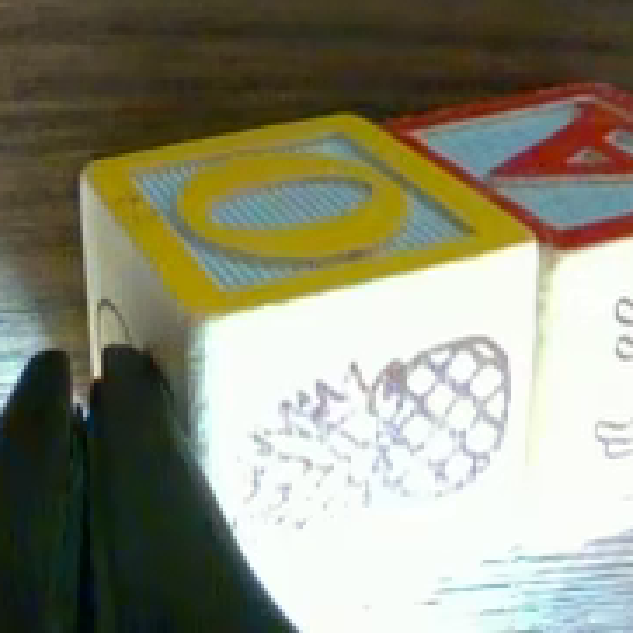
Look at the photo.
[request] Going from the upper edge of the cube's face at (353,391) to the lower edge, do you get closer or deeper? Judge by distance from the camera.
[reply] deeper
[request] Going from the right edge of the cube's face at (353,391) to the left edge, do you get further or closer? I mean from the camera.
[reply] closer
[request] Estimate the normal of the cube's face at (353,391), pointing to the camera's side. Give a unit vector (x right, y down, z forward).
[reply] [0.43, 0.47, -0.77]
